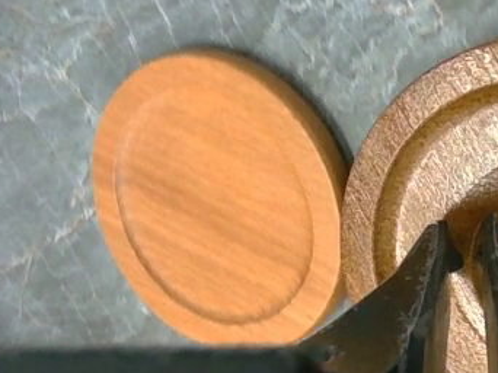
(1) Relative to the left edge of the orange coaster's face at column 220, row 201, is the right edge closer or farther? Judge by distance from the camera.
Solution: closer
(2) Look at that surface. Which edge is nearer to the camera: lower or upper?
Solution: upper
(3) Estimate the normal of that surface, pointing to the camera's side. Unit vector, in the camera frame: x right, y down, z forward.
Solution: x=-0.64, y=0.25, z=-0.72
